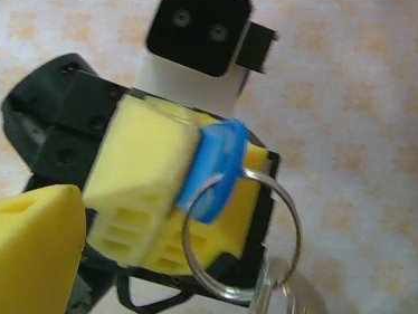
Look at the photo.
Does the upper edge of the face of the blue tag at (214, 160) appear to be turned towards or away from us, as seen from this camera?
away
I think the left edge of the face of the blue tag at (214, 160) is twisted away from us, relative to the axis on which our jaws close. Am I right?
yes
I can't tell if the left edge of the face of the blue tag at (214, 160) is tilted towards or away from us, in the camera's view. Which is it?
away
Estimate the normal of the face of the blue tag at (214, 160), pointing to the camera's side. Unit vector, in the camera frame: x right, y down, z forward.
[-0.92, -0.33, -0.22]
